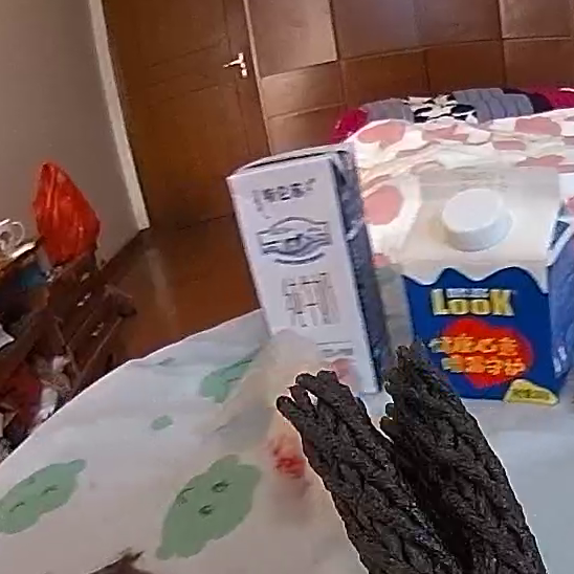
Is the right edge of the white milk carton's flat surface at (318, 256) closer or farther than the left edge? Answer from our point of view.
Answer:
Closer
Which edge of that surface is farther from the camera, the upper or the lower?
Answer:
Lower
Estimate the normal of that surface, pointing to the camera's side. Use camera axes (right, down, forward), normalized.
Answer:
x=-0.37, y=0.39, z=-0.85
